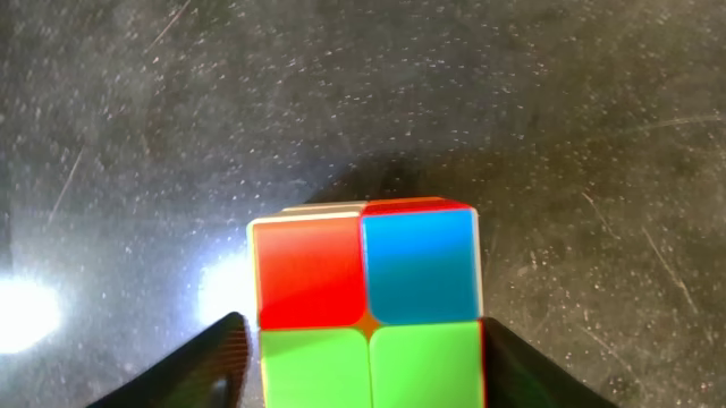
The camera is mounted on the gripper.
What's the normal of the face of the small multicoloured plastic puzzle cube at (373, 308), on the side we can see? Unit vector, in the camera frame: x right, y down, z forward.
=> (-0.01, 0.02, -1.00)
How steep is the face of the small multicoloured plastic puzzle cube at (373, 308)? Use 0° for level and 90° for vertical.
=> 5°.
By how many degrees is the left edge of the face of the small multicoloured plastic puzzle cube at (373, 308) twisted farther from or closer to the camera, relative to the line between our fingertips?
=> 4° closer.
